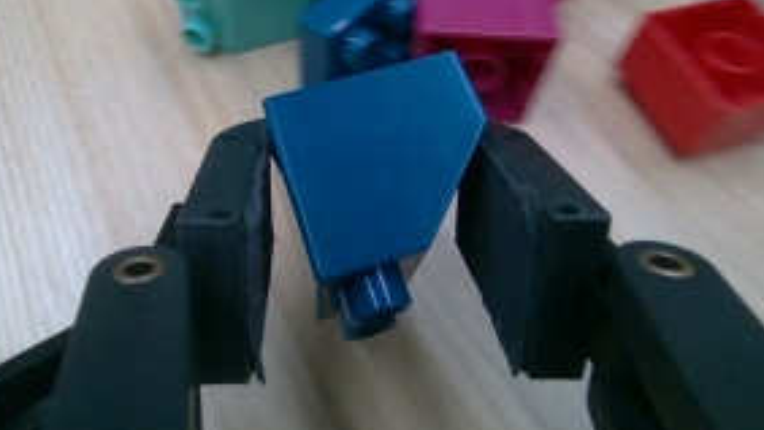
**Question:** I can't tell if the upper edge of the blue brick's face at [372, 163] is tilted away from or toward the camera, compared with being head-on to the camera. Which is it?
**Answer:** away from the camera

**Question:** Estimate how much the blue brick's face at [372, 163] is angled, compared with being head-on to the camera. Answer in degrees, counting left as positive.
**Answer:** -6

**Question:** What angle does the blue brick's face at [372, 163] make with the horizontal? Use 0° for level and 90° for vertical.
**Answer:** 14 deg

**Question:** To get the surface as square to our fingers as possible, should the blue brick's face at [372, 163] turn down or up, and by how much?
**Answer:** turn it 40 deg down

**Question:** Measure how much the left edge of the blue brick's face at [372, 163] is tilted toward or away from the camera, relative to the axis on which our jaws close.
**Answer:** 1 deg toward the camera

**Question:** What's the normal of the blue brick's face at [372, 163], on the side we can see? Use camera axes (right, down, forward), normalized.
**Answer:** [0.12, -0.23, -0.97]

